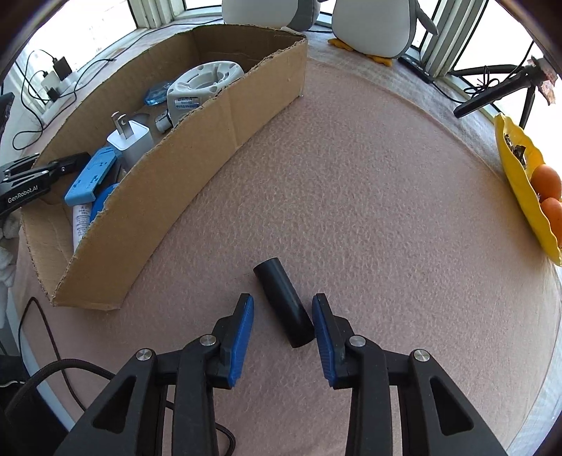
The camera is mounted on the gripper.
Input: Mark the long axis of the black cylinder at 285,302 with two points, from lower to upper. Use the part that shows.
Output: 307,343 and 265,261
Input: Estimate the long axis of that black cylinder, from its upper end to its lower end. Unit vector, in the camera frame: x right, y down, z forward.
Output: [0.44, 0.87, -0.22]
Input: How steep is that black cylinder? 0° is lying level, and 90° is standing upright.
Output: 4°.
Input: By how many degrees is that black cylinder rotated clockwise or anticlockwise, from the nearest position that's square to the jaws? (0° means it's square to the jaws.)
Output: 29° anticlockwise.
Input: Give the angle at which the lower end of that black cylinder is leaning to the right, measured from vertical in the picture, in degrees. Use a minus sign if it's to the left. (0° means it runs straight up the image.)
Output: 27
